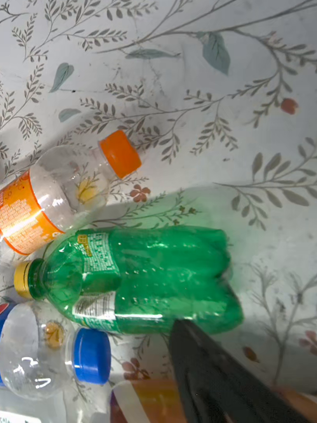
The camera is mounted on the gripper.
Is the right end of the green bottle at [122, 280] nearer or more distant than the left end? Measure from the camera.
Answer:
Nearer.
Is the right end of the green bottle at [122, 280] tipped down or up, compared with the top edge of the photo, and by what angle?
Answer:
2° up.
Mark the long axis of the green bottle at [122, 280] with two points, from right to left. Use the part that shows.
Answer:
[235, 276] and [27, 282]
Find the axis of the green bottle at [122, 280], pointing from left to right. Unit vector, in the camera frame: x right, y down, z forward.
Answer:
x=0.96, y=-0.18, z=-0.22
